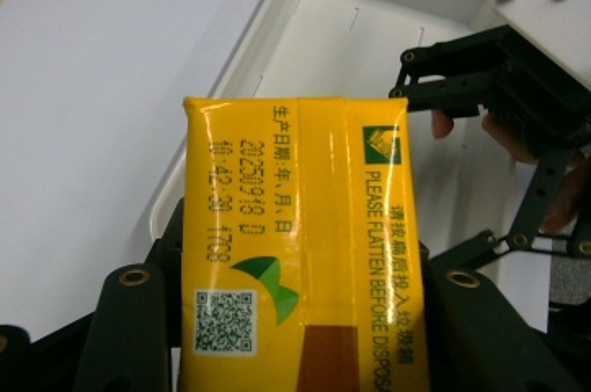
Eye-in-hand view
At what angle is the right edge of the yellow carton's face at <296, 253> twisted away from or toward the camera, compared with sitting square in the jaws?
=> 0 degrees
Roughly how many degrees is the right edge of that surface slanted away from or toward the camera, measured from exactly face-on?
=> 8 degrees away
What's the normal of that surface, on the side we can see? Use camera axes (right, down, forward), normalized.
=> [0.14, -0.15, -0.98]
